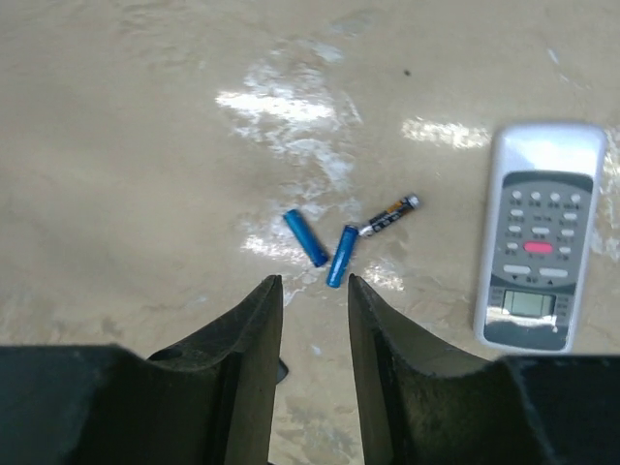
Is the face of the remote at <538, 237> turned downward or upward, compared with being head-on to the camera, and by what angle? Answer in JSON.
{"direction": "down", "degrees": 9}
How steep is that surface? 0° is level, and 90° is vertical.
0 degrees
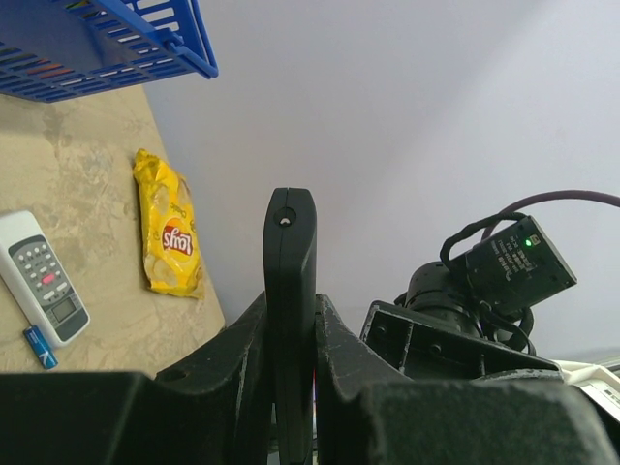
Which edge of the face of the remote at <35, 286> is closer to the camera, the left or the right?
The left edge
